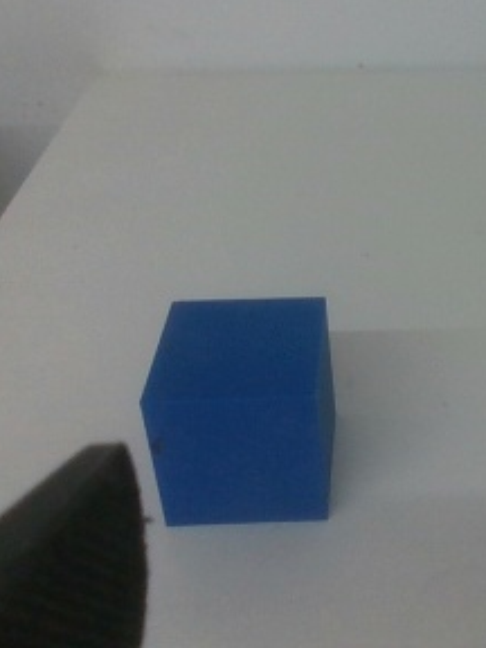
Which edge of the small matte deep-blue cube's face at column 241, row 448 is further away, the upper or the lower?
lower
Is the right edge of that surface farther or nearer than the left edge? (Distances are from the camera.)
nearer
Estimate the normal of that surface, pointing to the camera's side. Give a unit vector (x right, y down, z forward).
(-0.13, 0.56, -0.82)
